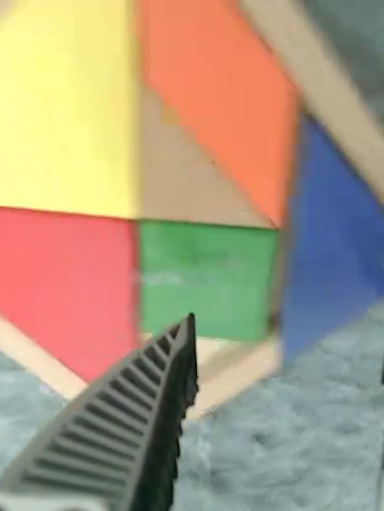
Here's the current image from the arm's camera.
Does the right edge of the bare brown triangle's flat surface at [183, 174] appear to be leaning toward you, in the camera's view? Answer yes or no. yes
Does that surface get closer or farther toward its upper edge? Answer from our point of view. closer
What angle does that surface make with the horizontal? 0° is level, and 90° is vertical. 4°
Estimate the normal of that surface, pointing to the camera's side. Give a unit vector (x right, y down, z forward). (-0.11, 0.51, -0.85)
